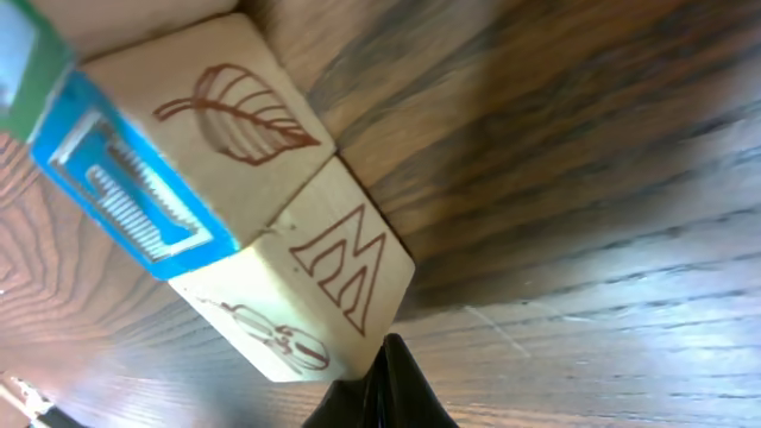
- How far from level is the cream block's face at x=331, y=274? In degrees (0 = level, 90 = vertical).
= 88°.
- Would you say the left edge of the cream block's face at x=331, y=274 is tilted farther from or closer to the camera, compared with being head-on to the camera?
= Closer to the camera.
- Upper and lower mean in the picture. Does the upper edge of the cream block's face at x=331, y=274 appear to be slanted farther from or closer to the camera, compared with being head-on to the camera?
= Farther from the camera.
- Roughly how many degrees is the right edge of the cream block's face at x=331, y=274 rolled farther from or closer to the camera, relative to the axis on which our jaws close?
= 49° farther from the camera.
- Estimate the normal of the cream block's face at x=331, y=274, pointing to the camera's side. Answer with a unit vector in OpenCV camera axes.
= x=0.75, y=-0.22, z=-0.62
